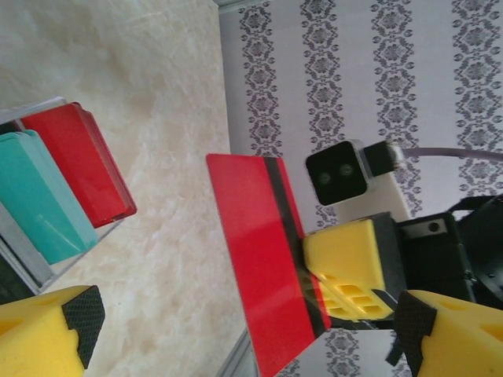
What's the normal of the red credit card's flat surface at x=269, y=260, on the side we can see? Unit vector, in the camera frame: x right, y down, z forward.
(0.77, -0.24, -0.59)
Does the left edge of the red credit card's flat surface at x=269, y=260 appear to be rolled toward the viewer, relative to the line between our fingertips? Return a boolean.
true
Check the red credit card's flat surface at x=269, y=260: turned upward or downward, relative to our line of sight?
up
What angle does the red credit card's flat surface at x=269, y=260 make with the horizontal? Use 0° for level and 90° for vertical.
22 degrees
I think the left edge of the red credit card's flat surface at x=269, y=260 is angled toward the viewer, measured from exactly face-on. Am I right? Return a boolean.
true
